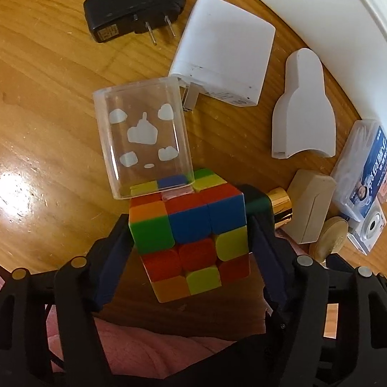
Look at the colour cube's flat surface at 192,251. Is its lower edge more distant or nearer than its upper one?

more distant

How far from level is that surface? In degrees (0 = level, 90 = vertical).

2°

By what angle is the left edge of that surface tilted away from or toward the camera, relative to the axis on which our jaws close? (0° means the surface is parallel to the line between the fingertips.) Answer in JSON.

{"direction": "toward", "degrees": 11}

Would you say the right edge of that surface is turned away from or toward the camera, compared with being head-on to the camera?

away

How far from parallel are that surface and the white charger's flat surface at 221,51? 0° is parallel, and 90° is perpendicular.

2°

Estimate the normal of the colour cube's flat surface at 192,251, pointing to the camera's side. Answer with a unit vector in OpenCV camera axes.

(0.21, 0.30, -0.93)

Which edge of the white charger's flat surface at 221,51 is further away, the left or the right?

the right edge

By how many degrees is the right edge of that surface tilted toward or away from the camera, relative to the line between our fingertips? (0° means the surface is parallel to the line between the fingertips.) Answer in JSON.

{"direction": "away", "degrees": 11}

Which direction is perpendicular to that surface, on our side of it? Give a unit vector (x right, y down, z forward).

(0.23, 0.33, -0.92)

